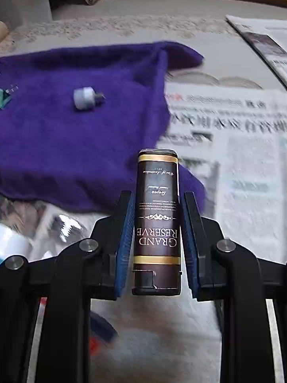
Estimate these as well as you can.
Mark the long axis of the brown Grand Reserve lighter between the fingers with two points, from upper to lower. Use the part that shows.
(157, 149) and (158, 295)
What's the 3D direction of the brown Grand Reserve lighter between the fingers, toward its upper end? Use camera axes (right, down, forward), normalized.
[0.02, -0.94, 0.34]
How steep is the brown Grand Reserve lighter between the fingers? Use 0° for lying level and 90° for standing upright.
8 degrees
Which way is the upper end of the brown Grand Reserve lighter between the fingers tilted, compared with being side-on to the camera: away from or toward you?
away
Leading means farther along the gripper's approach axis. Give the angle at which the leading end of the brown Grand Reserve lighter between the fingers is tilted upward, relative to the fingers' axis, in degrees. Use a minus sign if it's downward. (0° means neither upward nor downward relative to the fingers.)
43
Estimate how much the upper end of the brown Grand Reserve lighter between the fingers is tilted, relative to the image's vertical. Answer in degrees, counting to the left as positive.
0
